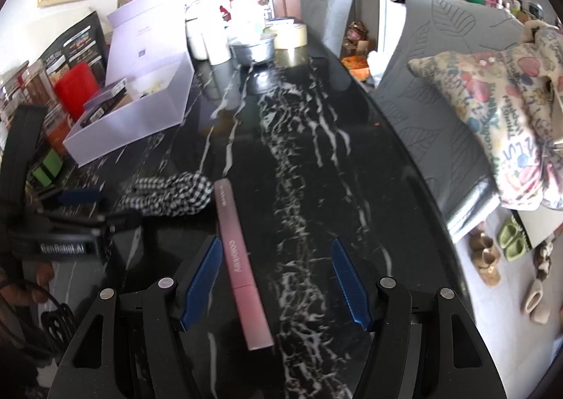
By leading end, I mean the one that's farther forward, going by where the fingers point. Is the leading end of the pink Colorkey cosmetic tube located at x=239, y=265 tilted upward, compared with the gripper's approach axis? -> yes
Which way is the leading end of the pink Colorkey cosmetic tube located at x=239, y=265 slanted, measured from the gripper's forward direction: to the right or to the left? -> left
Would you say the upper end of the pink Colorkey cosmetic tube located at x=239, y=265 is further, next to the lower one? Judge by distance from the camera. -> yes
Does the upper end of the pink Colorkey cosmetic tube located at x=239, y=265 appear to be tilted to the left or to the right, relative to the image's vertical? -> left
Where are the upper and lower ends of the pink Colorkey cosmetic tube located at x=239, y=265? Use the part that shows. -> x=221, y=178 and x=262, y=348
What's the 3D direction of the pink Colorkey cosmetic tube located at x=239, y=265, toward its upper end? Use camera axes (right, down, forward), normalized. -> x=-0.30, y=-0.77, z=0.56
